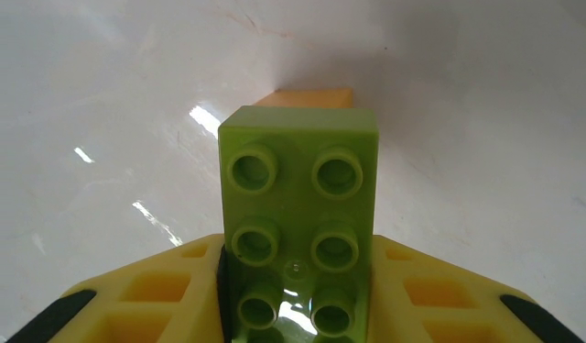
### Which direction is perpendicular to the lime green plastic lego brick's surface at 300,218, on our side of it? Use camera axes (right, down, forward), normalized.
(-0.11, 0.36, -0.93)

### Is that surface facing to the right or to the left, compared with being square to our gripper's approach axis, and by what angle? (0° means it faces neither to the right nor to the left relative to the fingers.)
To the left by 6 degrees.

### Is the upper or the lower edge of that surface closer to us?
The upper edge.

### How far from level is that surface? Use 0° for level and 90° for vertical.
10 degrees.

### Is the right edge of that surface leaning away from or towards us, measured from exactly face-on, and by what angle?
Towards us by 6 degrees.

